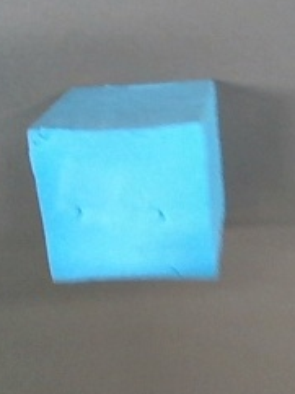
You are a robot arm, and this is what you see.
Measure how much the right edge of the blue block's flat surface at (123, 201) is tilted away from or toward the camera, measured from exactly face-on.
toward by 11°

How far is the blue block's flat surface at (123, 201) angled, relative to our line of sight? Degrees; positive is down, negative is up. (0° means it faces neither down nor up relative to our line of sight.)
24

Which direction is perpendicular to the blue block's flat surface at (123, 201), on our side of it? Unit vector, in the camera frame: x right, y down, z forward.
[-0.14, 0.39, -0.91]

